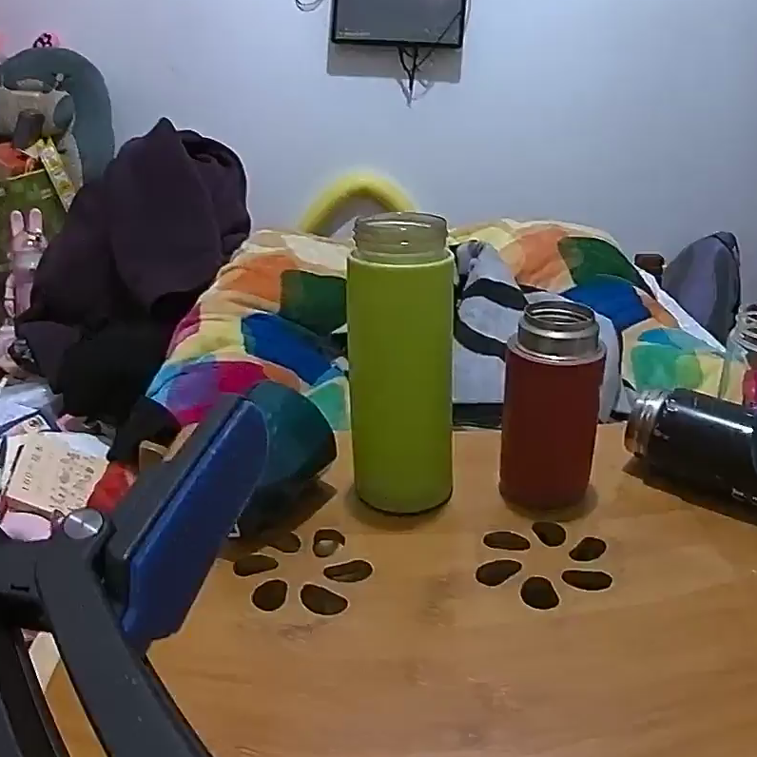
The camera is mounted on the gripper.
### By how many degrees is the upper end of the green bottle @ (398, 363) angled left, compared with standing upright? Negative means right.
1

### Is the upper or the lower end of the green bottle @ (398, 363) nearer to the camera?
Upper.

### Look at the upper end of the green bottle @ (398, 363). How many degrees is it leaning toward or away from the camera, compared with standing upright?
1° away.

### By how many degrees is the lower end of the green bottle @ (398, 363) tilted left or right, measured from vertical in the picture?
0°.

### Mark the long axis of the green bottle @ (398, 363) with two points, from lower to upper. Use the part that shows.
(402, 513) and (399, 213)

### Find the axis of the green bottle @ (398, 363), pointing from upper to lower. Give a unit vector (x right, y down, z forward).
x=0.01, y=0.91, z=0.41

